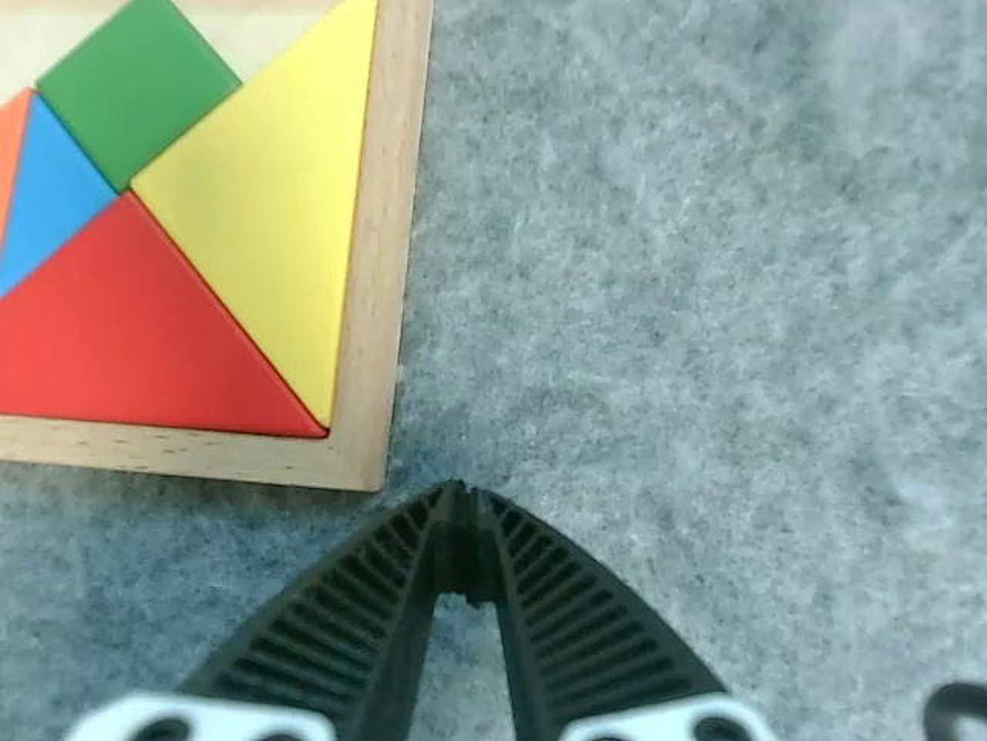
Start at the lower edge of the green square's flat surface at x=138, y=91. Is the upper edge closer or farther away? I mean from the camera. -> farther away
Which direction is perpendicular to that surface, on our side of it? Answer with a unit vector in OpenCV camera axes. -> [-0.10, -0.17, -0.98]
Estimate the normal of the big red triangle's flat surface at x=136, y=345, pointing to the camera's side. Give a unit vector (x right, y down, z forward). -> [-0.13, -0.14, -0.98]
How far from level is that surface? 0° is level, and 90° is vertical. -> 1 degree
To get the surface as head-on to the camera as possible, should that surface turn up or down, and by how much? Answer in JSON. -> {"turn": "down", "degrees": 12}
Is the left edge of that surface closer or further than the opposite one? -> further
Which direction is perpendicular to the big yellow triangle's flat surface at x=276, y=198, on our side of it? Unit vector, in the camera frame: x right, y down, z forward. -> [-0.10, -0.15, -0.98]
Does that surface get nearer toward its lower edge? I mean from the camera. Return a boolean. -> true
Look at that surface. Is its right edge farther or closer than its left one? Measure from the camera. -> closer
